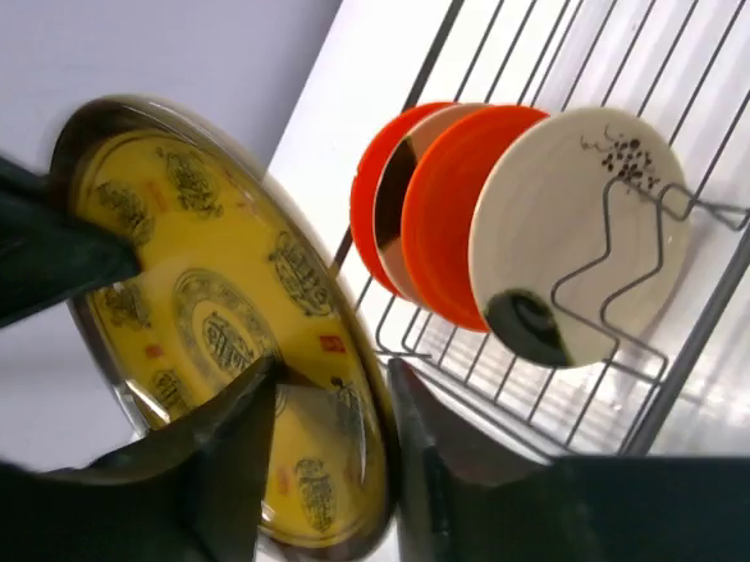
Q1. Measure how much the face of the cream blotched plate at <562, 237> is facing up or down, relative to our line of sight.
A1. 7 degrees down

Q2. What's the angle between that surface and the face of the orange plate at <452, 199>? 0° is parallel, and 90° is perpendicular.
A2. 0 degrees

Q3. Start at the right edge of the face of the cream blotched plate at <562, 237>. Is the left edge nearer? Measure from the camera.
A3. Yes

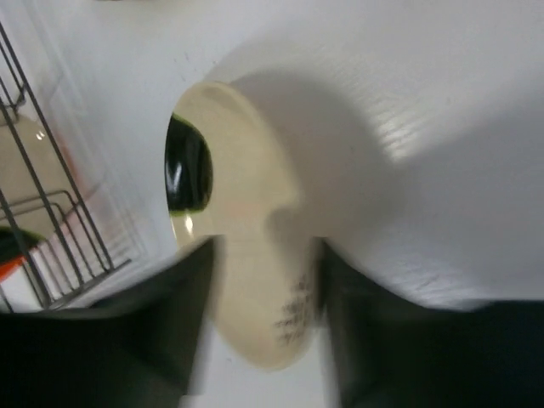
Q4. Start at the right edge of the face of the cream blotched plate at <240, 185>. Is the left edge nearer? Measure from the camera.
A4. No

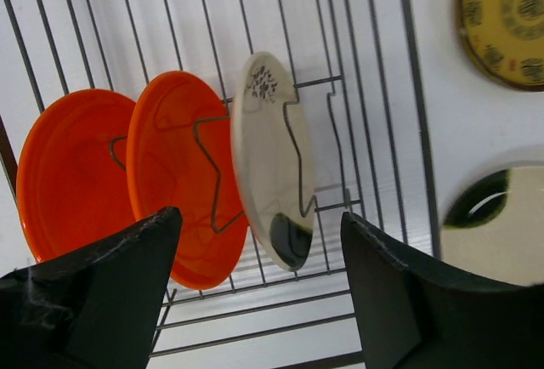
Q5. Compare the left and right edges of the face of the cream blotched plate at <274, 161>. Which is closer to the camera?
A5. Left

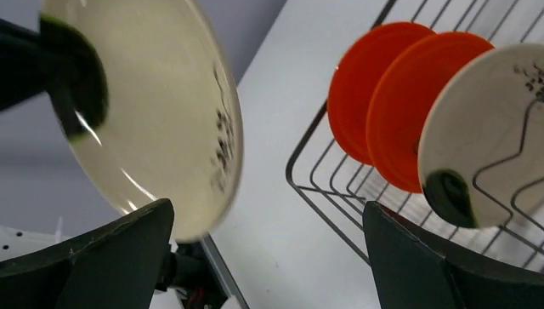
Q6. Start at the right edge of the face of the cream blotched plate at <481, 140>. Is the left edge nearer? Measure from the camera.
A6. Yes

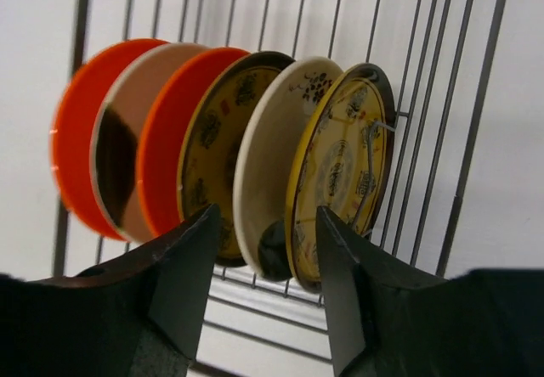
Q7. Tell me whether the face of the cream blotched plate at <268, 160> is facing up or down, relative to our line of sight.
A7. Down

